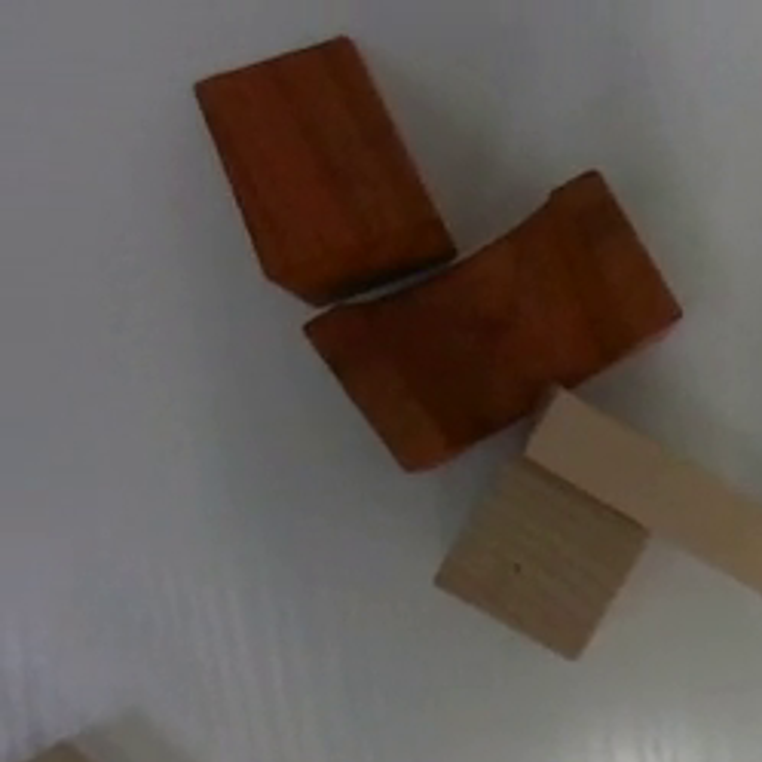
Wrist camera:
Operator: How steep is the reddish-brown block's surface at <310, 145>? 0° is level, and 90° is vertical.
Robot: 33 deg.
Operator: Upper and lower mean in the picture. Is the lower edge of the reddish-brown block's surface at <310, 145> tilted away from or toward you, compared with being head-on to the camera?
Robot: Toward.
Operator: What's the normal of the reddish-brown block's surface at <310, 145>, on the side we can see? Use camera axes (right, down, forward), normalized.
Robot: x=-0.20, y=-0.57, z=-0.79
